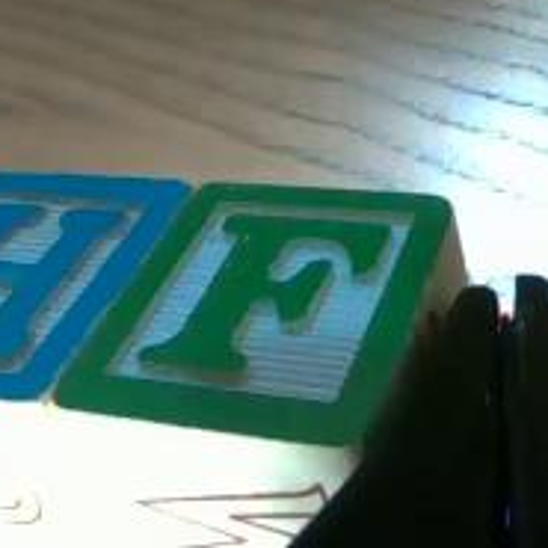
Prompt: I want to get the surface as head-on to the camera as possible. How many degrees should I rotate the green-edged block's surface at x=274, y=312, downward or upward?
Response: Turn it downward by 43 degrees

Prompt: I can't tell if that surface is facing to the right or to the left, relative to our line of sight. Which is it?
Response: To the left

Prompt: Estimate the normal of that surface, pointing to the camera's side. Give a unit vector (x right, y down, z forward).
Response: [-0.23, -0.69, -0.69]

